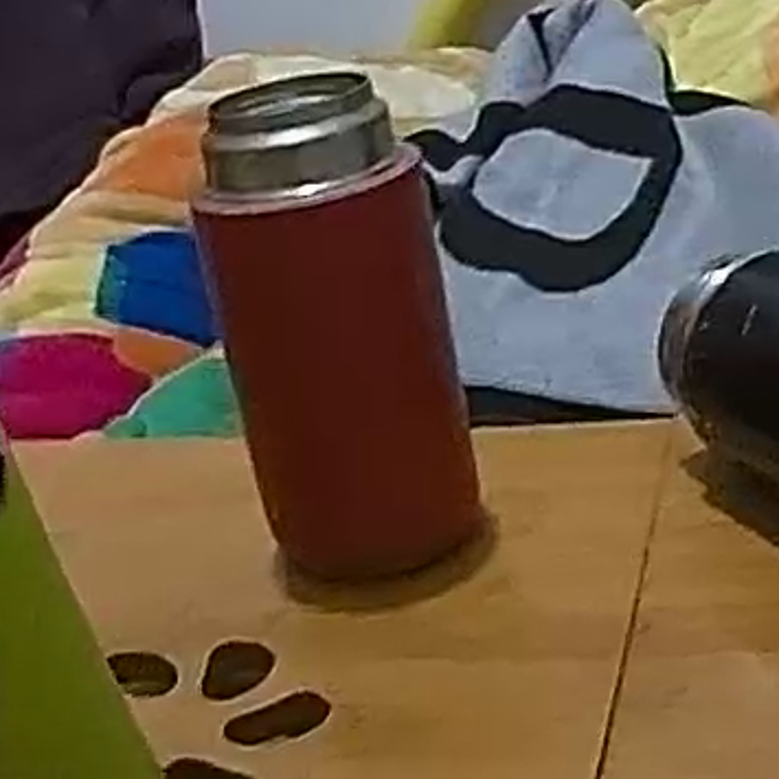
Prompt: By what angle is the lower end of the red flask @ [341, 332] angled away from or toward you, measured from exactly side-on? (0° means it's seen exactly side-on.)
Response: away from me by 20 degrees

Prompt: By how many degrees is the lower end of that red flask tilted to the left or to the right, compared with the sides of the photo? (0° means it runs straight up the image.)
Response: to the right by 12 degrees

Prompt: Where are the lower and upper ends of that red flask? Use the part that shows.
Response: [398, 587] and [290, 76]

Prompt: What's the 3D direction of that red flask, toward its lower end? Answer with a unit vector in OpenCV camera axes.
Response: [0.19, 0.91, 0.37]

